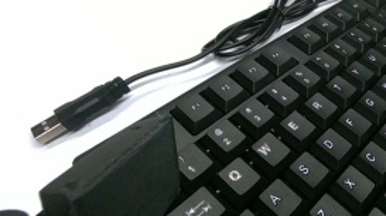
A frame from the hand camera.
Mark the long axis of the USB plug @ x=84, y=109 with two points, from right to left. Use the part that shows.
x=125, y=82 and x=36, y=139
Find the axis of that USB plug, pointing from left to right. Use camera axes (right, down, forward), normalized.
x=0.75, y=-0.61, z=0.24
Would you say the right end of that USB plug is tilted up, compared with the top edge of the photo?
Yes
